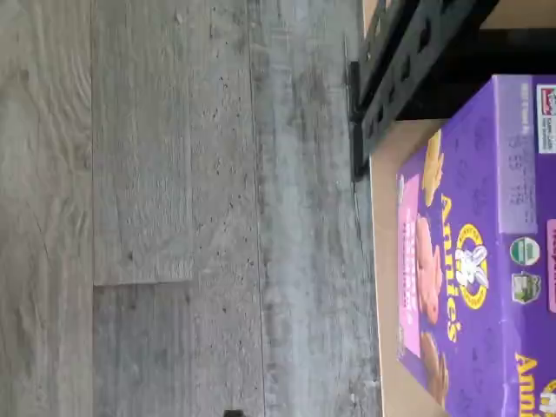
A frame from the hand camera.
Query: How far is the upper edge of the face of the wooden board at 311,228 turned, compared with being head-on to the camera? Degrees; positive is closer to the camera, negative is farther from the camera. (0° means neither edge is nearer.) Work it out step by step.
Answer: Normal (right, down, forward): [-0.01, -0.14, -0.99]
Result: -6
